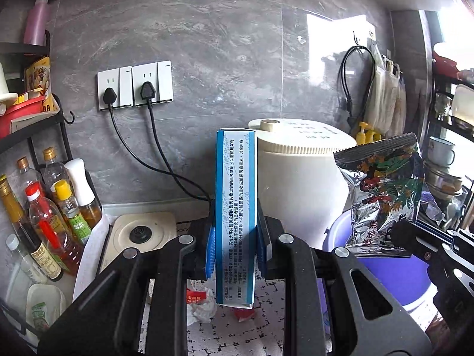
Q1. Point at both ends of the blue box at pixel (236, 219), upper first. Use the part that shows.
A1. (237, 128) and (235, 309)

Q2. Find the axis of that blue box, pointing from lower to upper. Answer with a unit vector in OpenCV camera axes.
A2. [0.00, -1.00, 0.08]

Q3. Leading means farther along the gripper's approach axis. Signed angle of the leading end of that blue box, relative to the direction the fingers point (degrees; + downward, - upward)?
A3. -64

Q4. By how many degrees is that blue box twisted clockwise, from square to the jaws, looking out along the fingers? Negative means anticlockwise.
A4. 0

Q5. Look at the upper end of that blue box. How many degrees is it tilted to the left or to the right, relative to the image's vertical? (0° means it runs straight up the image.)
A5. 0 deg.

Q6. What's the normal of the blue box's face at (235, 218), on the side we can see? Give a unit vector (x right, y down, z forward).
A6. [0.04, -0.07, -1.00]

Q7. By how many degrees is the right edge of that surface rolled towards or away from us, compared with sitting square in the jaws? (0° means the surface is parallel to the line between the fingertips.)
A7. 1 deg away.

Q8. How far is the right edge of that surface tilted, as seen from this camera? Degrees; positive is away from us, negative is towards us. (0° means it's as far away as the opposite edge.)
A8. 2

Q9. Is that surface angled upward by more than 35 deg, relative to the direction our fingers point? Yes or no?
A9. No.

